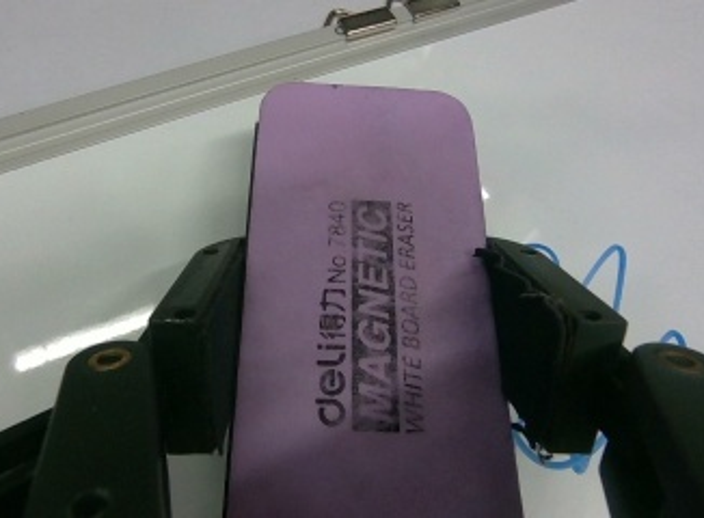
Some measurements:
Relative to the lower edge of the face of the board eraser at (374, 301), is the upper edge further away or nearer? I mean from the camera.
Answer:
further away
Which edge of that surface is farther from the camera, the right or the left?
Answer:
right
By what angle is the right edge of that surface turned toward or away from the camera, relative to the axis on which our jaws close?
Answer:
4° away
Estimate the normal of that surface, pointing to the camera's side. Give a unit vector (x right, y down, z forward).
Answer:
(0.13, -0.37, -0.92)
